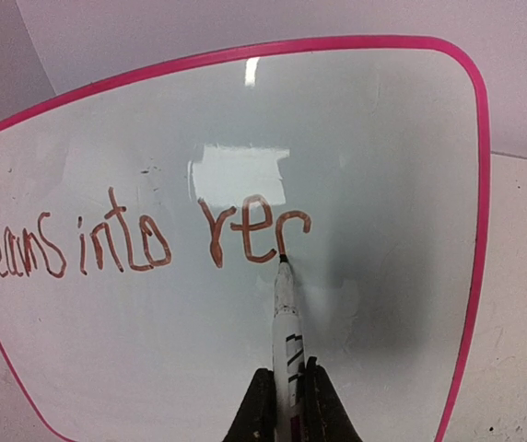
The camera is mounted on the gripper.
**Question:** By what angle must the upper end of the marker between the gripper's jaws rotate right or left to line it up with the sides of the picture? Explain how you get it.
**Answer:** Ends: upper <284, 254>; lower <291, 441>
Result: turn it right by 2°

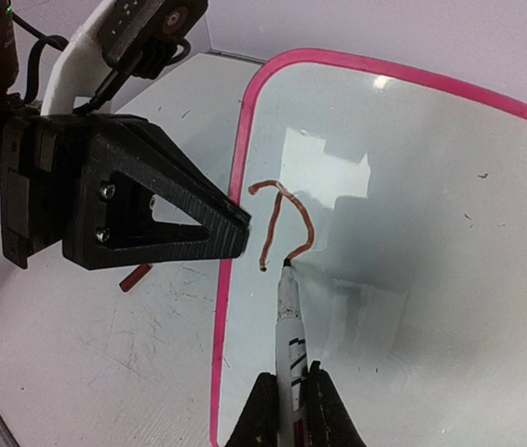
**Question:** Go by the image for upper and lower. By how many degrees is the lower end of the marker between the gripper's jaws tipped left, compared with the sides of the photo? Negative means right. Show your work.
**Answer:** Ends: lower <294, 446>; upper <287, 259>
Result: -2

